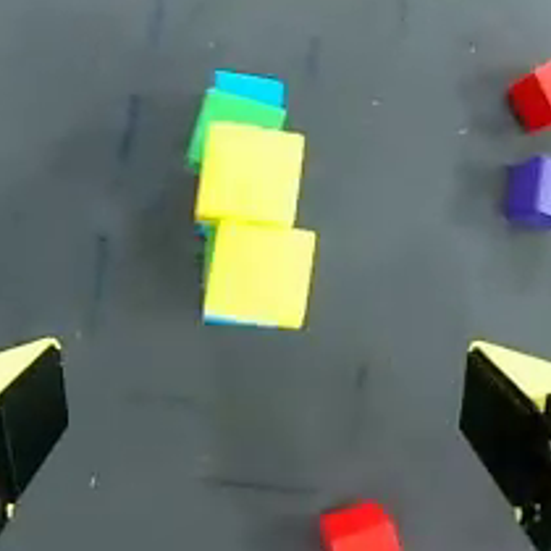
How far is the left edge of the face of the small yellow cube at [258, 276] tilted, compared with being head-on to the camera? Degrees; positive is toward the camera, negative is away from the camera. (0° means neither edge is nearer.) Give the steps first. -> Normal (right, down, forward): x=0.18, y=0.00, z=-0.98
Result: 9
